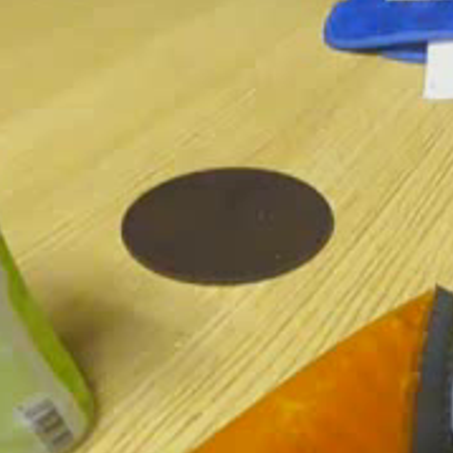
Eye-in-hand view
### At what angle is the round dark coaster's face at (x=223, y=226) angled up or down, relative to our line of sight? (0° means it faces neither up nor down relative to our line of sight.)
up by 52 degrees

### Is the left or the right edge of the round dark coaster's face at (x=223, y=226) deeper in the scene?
left

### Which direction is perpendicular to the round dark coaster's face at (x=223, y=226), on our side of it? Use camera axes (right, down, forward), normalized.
(-0.14, -0.78, -0.61)

